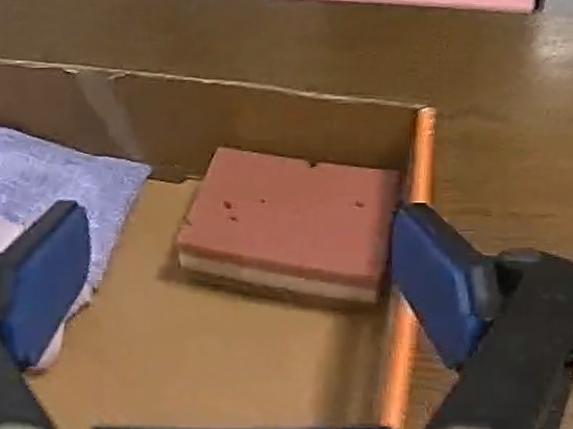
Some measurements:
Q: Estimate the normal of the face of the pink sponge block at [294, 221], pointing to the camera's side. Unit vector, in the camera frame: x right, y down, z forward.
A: (-0.03, -0.65, -0.76)
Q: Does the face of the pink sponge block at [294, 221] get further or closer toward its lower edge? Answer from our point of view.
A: Closer.
